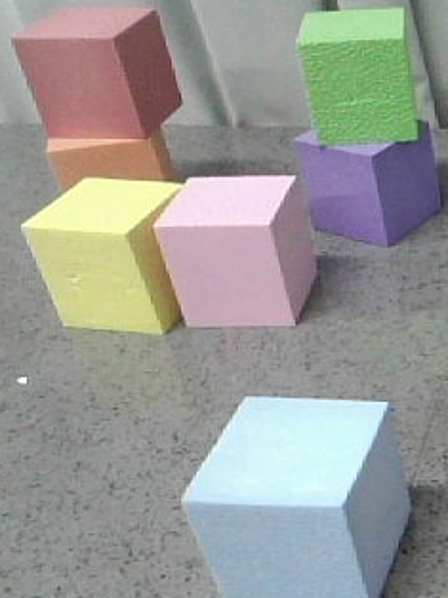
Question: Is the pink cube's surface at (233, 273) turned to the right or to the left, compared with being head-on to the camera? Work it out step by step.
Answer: Normal (right, down, forward): (-0.27, 0.54, -0.79)
Result: Left.

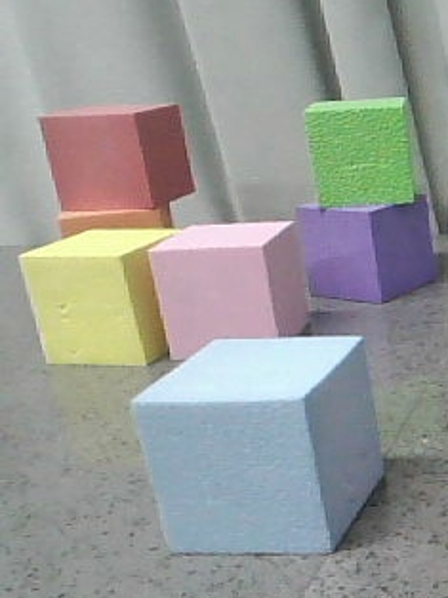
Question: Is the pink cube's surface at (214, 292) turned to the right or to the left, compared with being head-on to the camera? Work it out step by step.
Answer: Normal (right, down, forward): (-0.32, 0.32, -0.89)
Result: Left.

